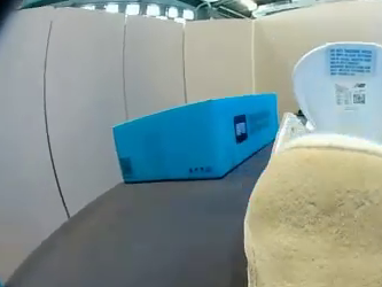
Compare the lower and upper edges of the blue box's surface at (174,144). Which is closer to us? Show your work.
Normal (right, down, forward): (-0.57, 0.25, -0.78)
Result: The upper edge

